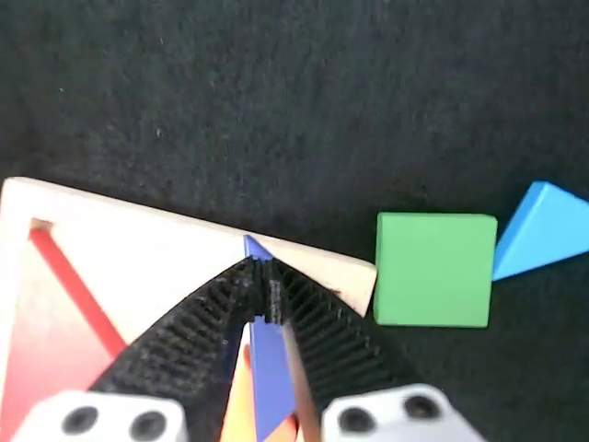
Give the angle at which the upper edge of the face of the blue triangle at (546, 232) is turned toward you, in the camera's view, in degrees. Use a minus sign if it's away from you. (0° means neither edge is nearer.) 13
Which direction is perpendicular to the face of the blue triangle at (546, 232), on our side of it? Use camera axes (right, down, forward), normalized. [-0.01, 0.17, -0.99]
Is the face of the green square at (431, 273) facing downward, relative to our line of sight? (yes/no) yes
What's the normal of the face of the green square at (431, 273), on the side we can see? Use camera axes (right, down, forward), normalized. [-0.01, 0.16, -0.99]
